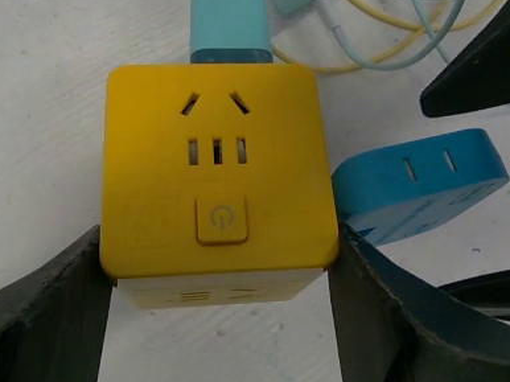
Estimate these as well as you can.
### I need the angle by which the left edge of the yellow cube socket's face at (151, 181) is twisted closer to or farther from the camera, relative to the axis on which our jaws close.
closer by 6°

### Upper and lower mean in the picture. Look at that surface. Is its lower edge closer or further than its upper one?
closer

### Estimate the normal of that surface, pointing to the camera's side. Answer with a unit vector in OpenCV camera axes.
x=0.11, y=-0.31, z=-0.94

